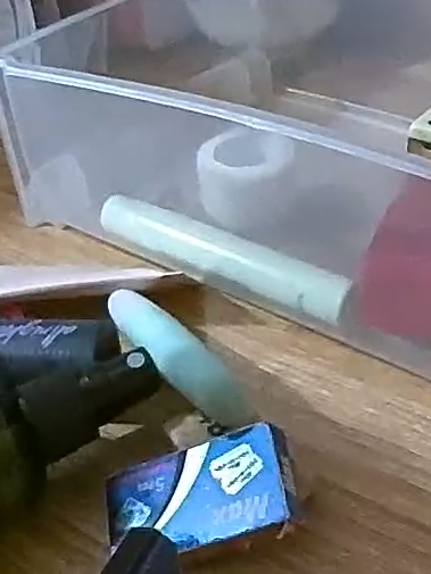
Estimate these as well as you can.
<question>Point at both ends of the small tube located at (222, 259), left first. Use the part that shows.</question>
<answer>(101, 210) and (344, 309)</answer>
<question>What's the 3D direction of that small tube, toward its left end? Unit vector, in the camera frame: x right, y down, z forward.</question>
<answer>[-0.77, -0.33, 0.55]</answer>
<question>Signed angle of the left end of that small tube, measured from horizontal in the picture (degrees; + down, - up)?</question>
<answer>-22</answer>
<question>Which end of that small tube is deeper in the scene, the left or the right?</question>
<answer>the left end</answer>
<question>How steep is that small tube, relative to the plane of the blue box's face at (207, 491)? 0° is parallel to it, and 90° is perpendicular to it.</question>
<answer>7°</answer>
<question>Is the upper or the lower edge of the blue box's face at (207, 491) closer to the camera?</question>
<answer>the lower edge</answer>
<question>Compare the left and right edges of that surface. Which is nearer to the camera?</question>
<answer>the right edge</answer>
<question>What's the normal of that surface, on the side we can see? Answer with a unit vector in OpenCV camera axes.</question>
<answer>[-0.39, -0.61, -0.69]</answer>
